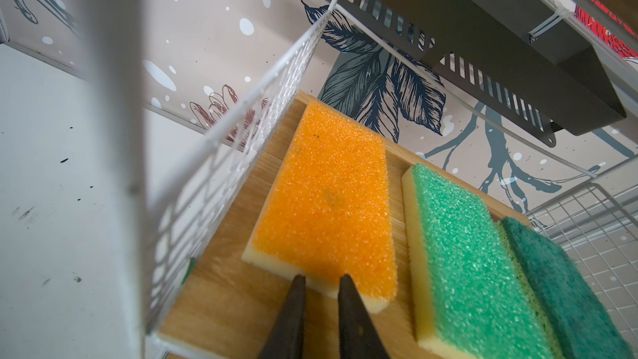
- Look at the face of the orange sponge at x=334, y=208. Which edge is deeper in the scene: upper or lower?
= The upper edge
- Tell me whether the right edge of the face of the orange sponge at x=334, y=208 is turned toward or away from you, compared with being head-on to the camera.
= Away from me
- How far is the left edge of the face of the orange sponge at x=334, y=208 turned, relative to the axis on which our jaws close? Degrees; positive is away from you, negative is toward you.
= -21
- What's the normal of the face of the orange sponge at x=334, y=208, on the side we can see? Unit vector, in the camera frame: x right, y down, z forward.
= [0.37, -0.60, -0.71]
